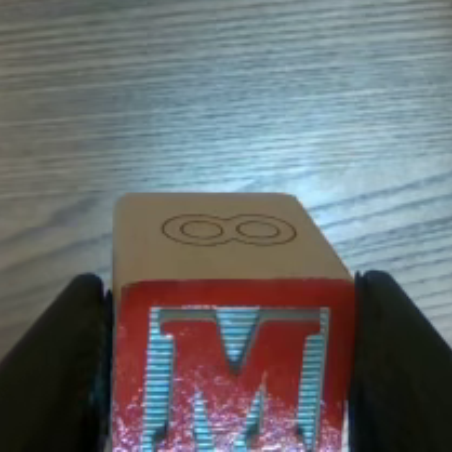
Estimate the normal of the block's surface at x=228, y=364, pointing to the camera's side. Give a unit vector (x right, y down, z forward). x=0.11, y=0.34, z=-0.94
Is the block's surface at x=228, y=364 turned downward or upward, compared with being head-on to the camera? down
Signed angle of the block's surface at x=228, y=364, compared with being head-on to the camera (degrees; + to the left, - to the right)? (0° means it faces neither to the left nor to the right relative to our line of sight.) -7
